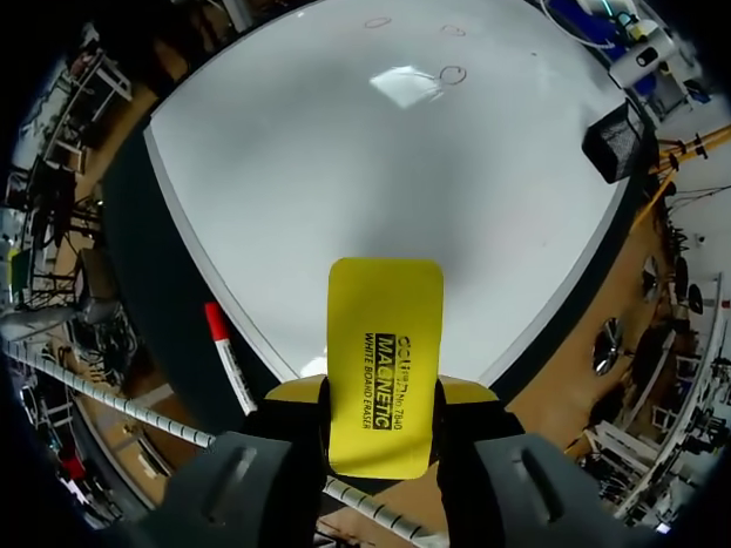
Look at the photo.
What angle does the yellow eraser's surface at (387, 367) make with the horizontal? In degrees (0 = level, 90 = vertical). 8°.
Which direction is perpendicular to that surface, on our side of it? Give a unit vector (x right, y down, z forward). [-0.08, -0.14, -0.99]
